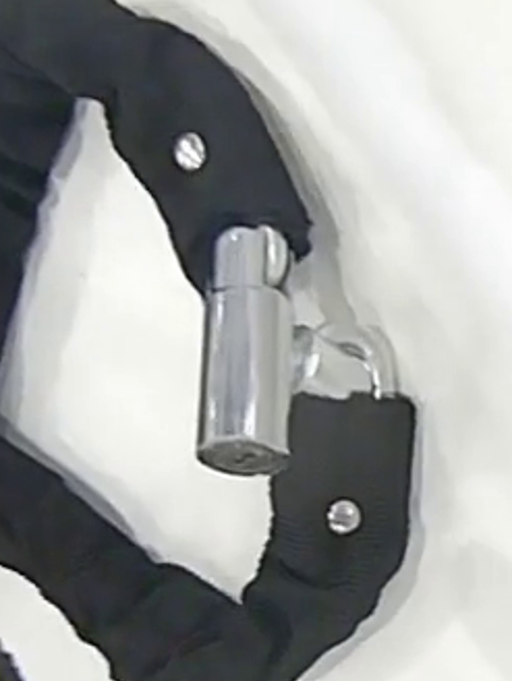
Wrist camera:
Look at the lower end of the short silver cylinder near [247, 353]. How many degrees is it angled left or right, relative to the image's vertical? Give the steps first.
Ends: lower [239, 474]; upper [255, 226]
Result: 4° left
